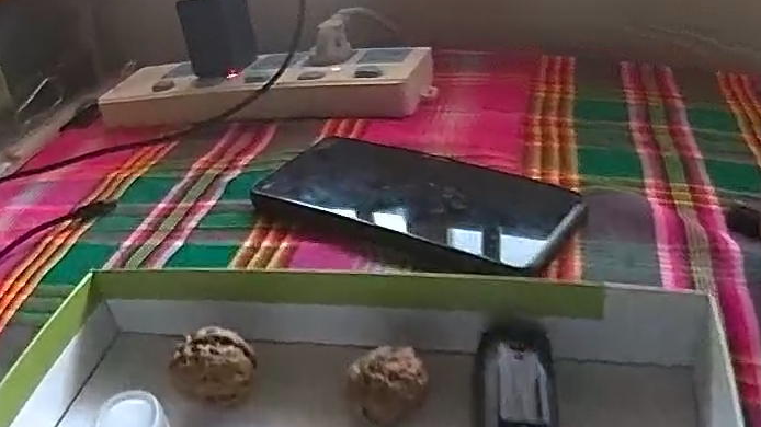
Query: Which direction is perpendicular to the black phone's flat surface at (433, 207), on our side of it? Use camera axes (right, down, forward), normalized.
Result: (-0.11, -0.85, -0.52)
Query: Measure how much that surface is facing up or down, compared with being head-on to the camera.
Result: Up by 59°
